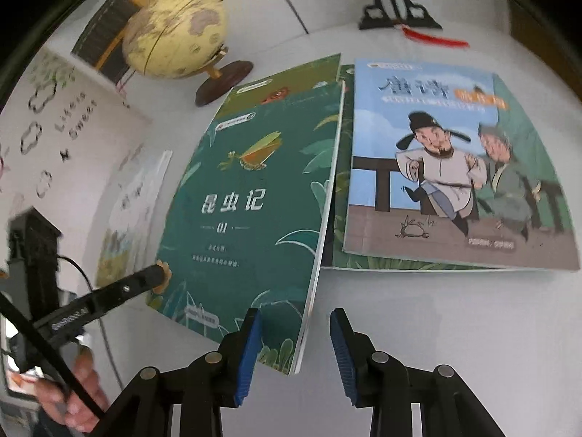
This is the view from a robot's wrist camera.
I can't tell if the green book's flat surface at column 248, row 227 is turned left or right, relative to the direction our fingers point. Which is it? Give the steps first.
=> Normal (right, down, forward): x=-0.44, y=-0.40, z=-0.81
Fingers: x=0.01, y=-0.09, z=1.00
Result: left
